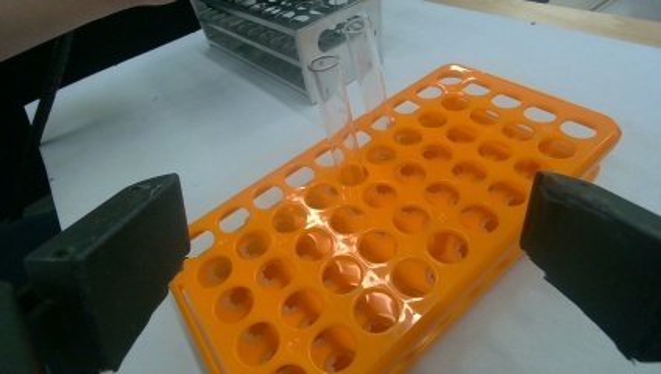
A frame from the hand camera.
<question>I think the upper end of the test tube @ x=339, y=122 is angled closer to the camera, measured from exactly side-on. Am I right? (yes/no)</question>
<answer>yes</answer>
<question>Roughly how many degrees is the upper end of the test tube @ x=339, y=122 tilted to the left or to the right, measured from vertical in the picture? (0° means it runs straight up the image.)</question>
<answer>14° left</answer>
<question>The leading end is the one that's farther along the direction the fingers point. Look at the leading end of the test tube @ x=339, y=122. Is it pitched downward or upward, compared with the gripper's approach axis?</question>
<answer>down</answer>
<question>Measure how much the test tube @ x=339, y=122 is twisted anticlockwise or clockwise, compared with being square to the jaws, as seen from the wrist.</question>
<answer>15° anticlockwise</answer>
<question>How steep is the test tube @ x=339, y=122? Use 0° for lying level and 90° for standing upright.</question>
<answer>84°</answer>
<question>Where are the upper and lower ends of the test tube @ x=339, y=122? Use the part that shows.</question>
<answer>x=322, y=55 and x=354, y=185</answer>
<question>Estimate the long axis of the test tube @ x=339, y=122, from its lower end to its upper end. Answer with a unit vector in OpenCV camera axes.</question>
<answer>x=-0.21, y=-0.59, z=-0.78</answer>
